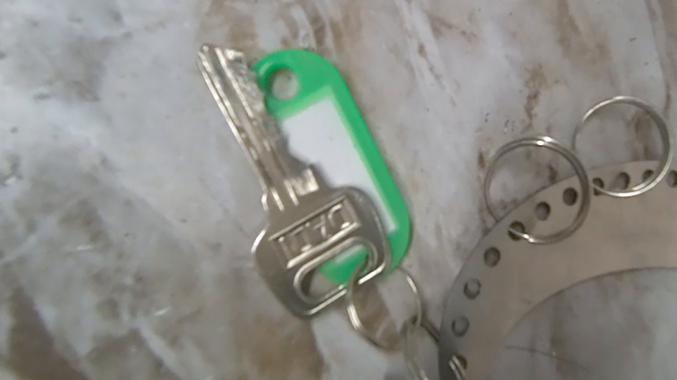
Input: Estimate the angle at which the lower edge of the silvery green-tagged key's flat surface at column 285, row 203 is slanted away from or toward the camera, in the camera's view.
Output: Away by 6°
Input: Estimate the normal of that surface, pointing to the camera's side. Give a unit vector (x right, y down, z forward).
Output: (0.03, 0.09, -1.00)
